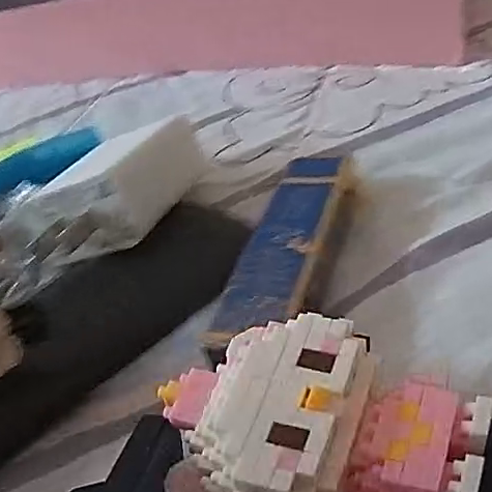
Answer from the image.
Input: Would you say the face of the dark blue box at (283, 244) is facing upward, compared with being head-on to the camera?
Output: Yep
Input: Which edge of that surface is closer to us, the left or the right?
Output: The right edge
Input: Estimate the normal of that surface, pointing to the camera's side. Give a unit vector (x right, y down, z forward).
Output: (-0.22, -0.76, -0.61)
